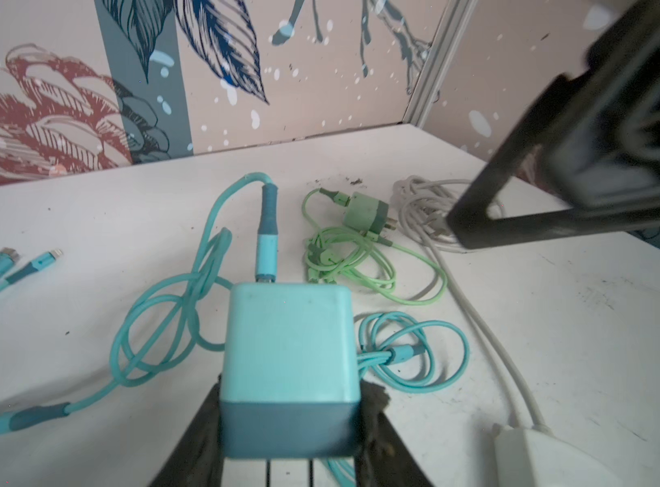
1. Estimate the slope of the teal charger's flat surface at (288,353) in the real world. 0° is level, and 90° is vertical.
26°.
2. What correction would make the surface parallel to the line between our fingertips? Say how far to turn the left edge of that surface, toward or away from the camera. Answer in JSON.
{"turn": "away", "degrees": 3}
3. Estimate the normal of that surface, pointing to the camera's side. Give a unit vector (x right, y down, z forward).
x=0.20, y=-0.37, z=-0.91
